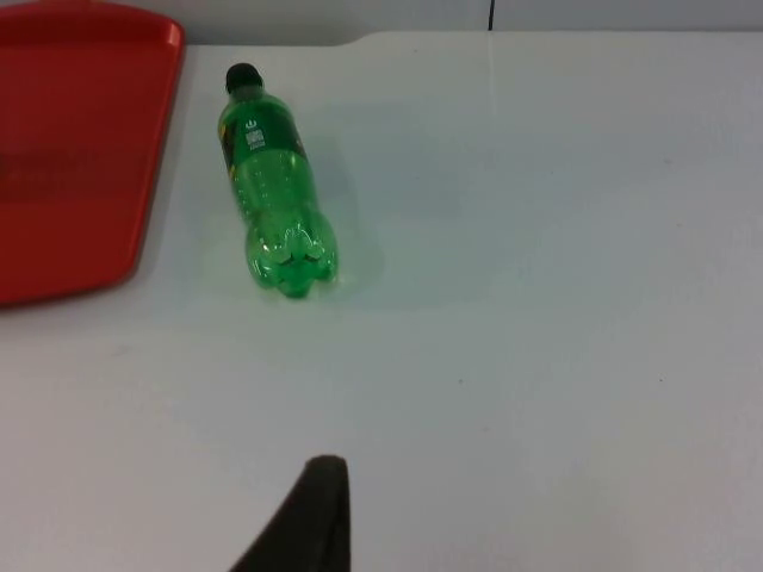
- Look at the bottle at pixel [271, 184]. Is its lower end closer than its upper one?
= Yes.
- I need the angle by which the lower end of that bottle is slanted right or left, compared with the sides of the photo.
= Right by 14°.
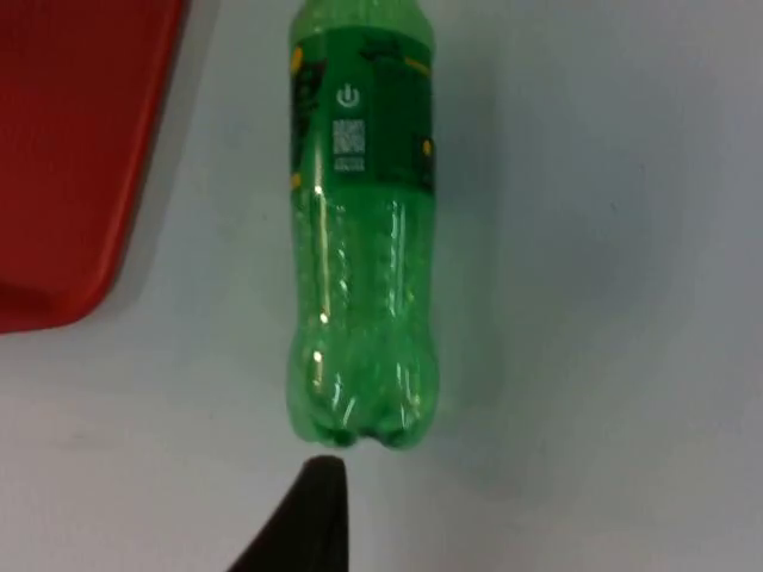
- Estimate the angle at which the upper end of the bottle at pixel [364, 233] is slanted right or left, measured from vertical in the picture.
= Right by 1°.
